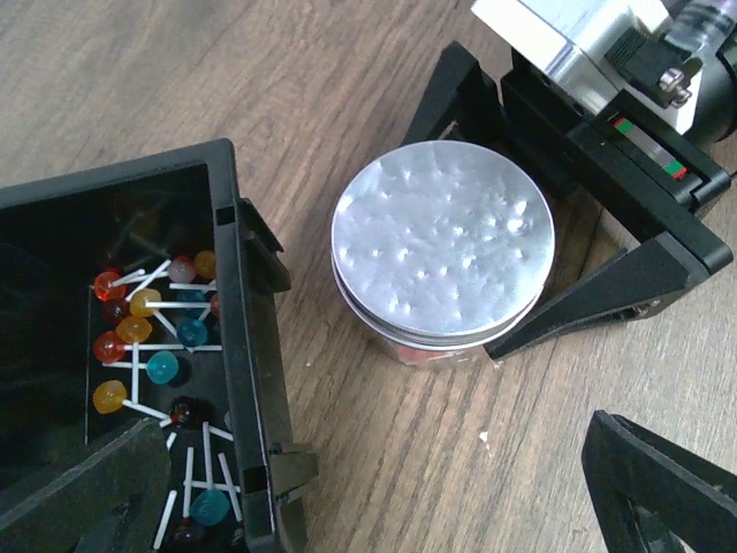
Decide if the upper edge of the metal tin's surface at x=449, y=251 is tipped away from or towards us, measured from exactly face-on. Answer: away
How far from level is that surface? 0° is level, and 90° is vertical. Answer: 1 degree
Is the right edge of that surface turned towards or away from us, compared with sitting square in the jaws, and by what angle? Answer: 4 degrees towards
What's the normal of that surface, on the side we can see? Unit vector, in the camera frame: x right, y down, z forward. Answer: x=-0.09, y=-0.35, z=-0.93
